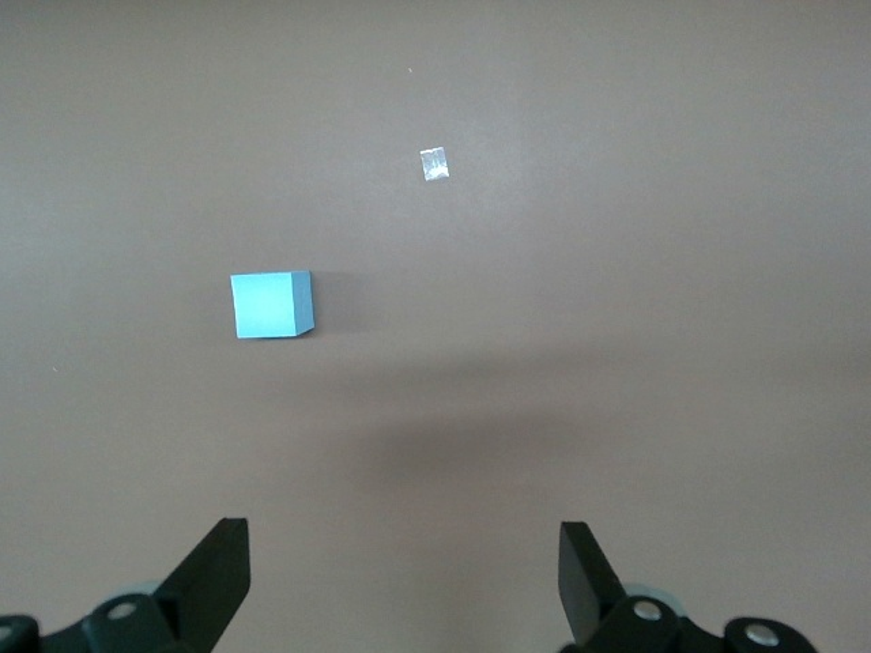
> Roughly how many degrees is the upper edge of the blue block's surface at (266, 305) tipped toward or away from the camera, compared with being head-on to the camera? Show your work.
Normal (right, down, forward): (-0.05, 0.16, -0.99)
Result: 8° toward the camera
